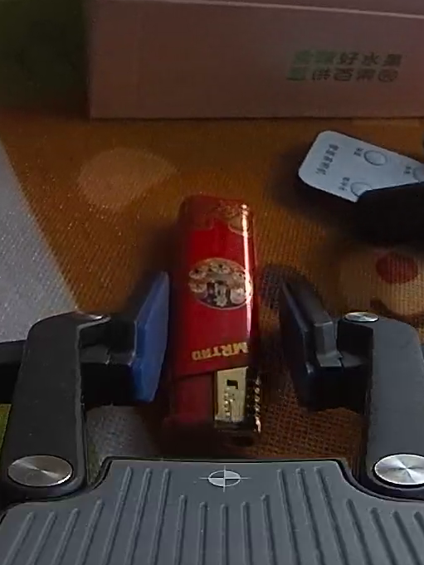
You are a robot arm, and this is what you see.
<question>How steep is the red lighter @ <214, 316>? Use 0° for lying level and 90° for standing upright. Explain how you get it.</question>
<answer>Ends: upper <219, 196>; lower <209, 434>
Axis, lower to upper (right, down, forward): [0.03, -0.77, 0.64]
Up: [0.18, -0.65, -0.74]
Result: 2 deg</answer>
